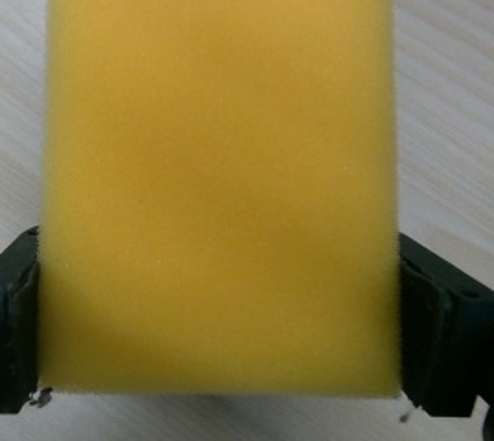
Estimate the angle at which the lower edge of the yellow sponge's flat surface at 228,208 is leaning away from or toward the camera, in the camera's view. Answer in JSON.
{"direction": "toward", "degrees": 3}

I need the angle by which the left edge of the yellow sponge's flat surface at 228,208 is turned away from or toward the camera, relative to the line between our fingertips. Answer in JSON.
{"direction": "away", "degrees": 1}

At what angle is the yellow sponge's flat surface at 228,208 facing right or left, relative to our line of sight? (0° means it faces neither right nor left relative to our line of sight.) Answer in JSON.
{"direction": "right", "degrees": 8}

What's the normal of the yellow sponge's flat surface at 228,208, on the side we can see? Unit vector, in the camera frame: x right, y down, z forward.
[0.18, -0.03, -0.98]

